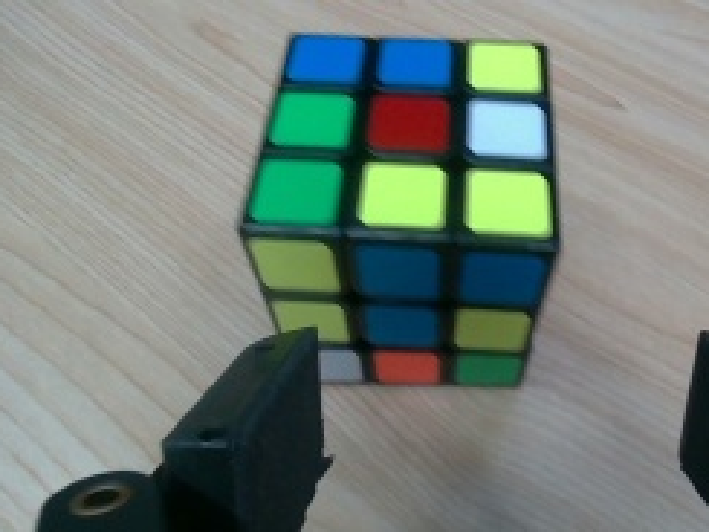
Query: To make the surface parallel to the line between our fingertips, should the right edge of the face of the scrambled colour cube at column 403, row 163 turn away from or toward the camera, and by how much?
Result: turn it toward the camera by 1 degree
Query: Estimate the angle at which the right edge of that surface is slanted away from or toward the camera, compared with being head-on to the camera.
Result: toward by 1 degree
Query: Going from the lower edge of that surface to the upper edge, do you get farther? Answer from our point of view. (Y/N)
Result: Y
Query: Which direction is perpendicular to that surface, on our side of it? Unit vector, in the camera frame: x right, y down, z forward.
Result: x=-0.09, y=-0.60, z=-0.80
